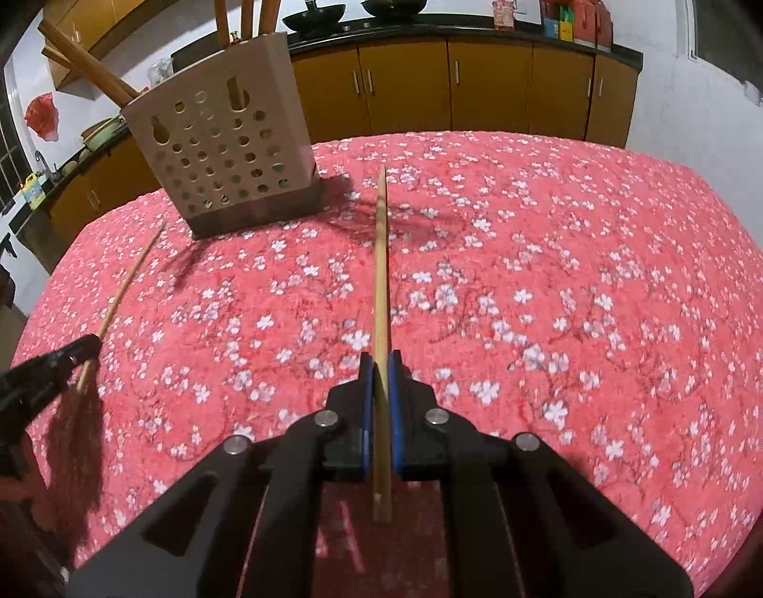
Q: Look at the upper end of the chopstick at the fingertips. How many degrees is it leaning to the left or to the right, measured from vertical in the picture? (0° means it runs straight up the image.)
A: 0°.
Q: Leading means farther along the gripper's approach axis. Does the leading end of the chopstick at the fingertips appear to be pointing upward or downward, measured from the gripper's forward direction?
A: Up.
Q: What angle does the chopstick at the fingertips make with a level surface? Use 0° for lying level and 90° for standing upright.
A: 2°.
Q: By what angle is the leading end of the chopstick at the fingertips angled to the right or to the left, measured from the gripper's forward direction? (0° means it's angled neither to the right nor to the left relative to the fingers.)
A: 0°.
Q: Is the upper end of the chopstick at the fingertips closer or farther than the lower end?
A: Farther.
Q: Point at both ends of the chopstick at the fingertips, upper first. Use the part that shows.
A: (381,164) and (382,523)
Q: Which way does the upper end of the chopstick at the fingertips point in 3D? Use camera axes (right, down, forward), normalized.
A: [0.00, -0.77, 0.63]
